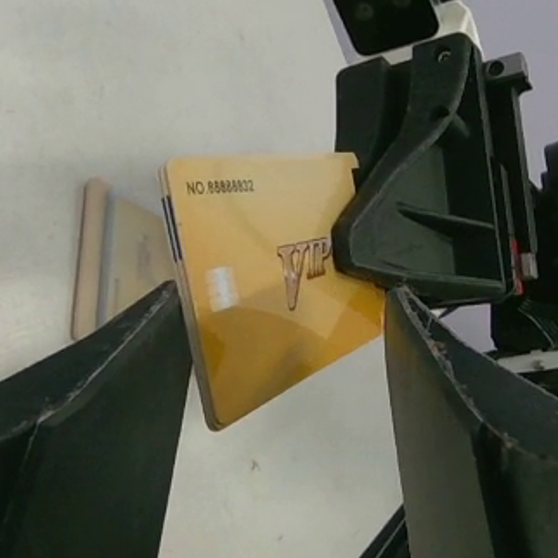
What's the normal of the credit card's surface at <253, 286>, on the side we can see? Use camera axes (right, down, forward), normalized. x=0.80, y=-0.15, z=-0.57
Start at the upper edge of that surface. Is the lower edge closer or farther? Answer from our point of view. closer
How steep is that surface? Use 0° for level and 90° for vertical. 9°
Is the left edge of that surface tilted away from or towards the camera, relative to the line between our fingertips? towards
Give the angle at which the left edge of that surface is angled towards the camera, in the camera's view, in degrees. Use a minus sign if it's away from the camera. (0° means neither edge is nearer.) 52
